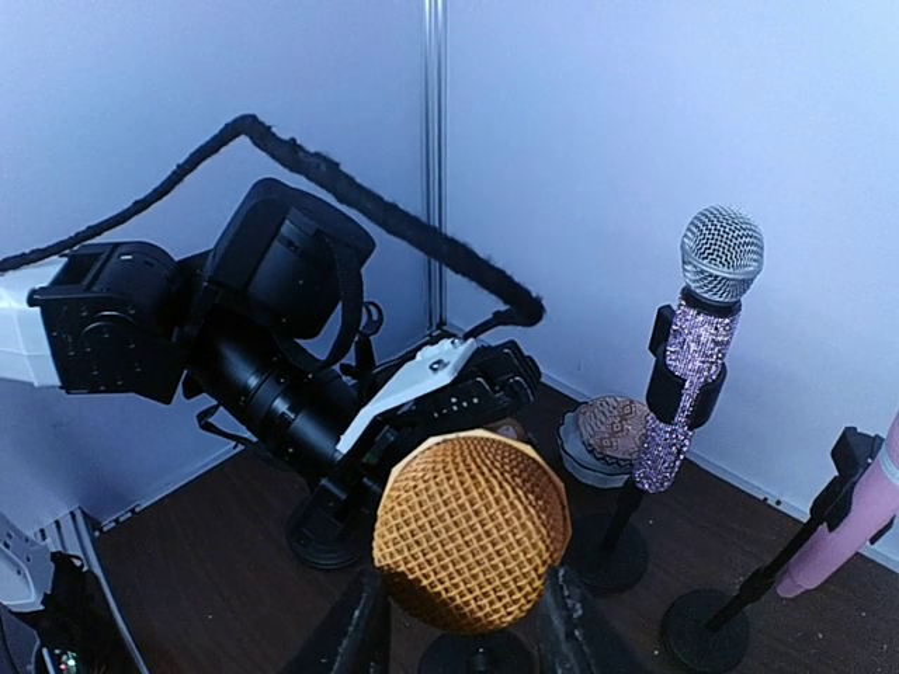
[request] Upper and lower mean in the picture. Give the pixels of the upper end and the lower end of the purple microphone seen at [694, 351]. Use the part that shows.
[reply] [728, 207] and [647, 492]
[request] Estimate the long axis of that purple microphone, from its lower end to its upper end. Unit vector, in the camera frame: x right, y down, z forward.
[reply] (-0.08, -0.79, -0.60)
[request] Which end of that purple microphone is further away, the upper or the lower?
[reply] Lower.
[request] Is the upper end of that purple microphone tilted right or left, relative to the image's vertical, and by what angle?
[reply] Right by 16°.
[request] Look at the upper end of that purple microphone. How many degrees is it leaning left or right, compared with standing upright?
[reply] Left by 3°.
